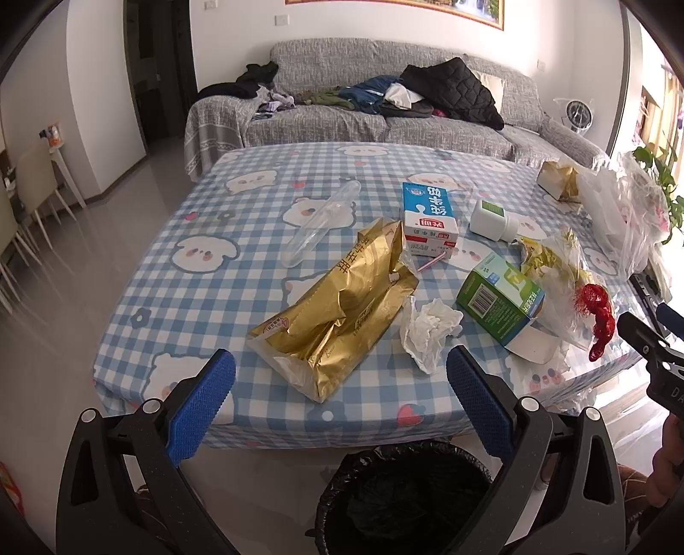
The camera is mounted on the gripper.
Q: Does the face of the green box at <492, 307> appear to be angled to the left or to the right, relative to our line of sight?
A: left
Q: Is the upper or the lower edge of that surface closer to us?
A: upper
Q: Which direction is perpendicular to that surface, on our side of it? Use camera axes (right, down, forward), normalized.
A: x=-0.80, y=0.37, z=-0.47
